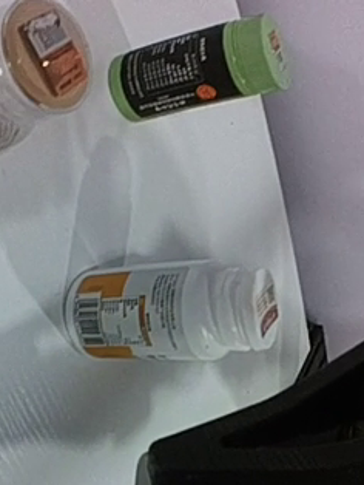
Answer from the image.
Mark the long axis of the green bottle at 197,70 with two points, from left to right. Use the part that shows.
112,97 and 283,48
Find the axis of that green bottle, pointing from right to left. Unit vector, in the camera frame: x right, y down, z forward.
x=-0.88, y=0.14, z=0.46
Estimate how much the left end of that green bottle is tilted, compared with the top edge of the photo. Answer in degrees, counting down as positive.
16
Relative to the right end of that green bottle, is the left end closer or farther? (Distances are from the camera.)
farther
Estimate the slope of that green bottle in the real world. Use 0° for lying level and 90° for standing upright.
87°
